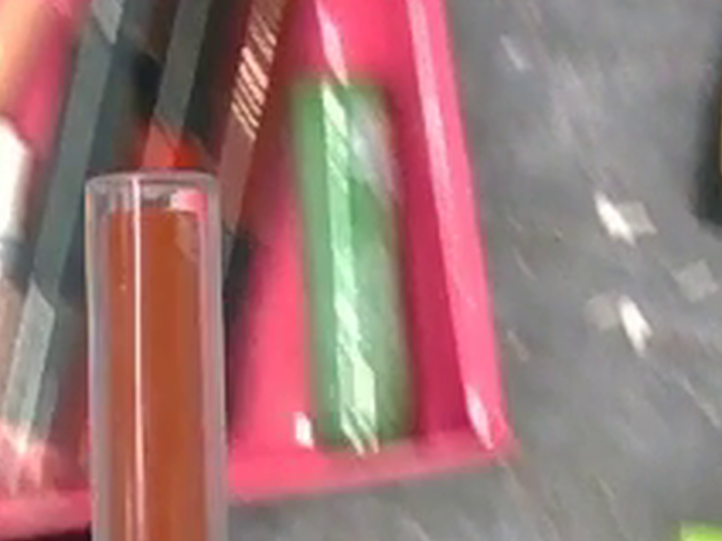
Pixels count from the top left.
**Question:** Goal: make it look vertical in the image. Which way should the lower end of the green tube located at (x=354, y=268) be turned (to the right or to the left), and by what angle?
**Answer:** turn it 5 degrees left

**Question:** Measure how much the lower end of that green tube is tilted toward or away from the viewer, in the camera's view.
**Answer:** 6 degrees toward

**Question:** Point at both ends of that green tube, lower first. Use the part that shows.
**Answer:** (x=368, y=451) and (x=338, y=78)

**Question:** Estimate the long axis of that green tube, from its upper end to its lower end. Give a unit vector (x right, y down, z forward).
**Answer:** (0.09, 0.99, -0.10)

